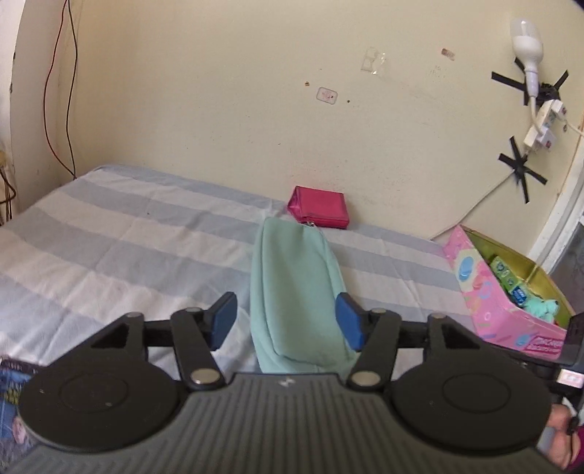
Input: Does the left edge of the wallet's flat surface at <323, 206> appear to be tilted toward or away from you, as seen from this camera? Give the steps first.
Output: Normal (right, down, forward): [0.36, -0.48, -0.80]
Result: Toward me
